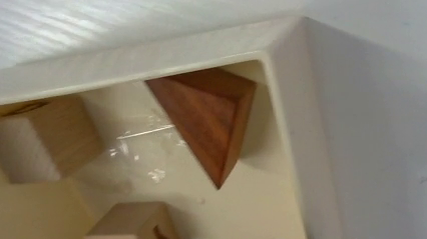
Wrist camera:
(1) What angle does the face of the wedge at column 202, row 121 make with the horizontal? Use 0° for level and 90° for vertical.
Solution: 4 deg
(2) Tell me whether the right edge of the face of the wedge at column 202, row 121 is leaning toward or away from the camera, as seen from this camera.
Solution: toward the camera
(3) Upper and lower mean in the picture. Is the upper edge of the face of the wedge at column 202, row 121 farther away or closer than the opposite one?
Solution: closer
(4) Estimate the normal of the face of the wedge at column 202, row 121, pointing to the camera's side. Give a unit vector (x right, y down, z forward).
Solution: [-0.27, 0.35, -0.90]
